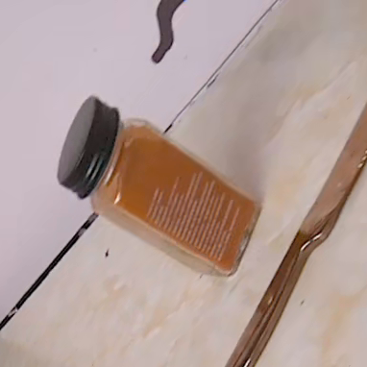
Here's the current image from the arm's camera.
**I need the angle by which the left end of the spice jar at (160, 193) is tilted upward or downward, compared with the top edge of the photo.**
33 degrees upward.

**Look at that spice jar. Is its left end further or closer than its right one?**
Closer.

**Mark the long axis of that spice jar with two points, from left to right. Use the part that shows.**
(68, 134) and (246, 249)

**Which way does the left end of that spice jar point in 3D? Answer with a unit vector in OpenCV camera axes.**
x=-0.83, y=-0.46, z=-0.32

